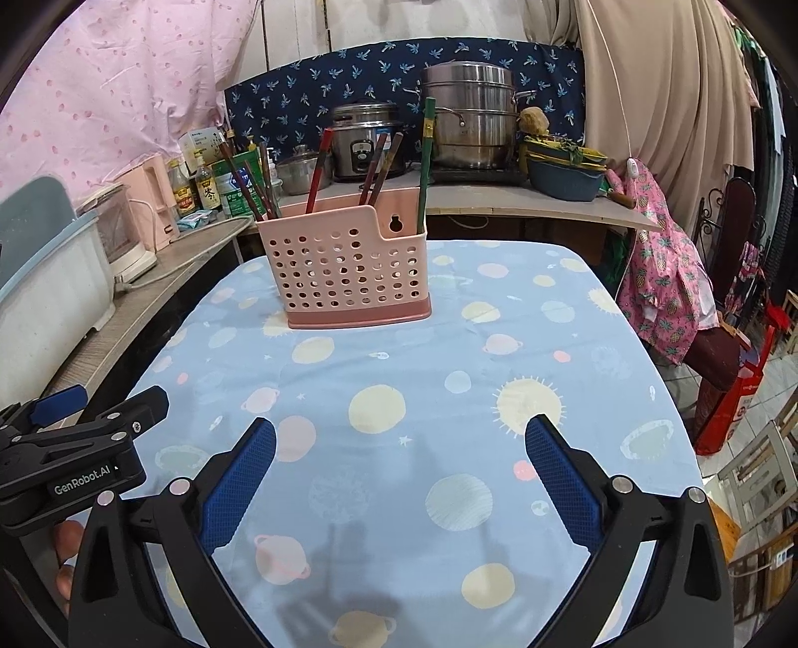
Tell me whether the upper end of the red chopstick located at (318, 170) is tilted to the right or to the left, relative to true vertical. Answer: right
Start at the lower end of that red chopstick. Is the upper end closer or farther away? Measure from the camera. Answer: closer
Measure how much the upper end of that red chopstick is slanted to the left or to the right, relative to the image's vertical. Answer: 14 degrees right
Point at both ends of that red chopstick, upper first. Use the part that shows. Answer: (330, 128) and (308, 213)
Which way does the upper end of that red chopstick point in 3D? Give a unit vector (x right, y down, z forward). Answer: [0.34, -0.66, -0.67]
